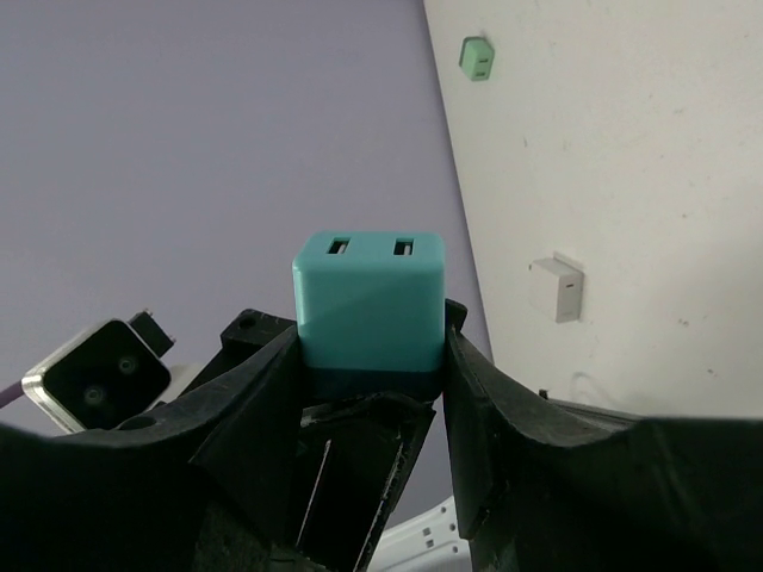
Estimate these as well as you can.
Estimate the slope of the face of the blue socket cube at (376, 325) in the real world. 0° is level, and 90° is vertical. 72°
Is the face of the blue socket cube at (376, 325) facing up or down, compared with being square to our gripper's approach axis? Up
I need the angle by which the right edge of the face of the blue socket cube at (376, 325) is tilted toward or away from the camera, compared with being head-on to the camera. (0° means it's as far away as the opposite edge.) 6° toward the camera
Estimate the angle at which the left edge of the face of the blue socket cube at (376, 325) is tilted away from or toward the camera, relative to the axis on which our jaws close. 3° away from the camera
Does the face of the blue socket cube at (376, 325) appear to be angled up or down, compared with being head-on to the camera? Down
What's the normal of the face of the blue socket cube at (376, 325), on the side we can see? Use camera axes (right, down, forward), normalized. (-0.08, 0.39, -0.92)
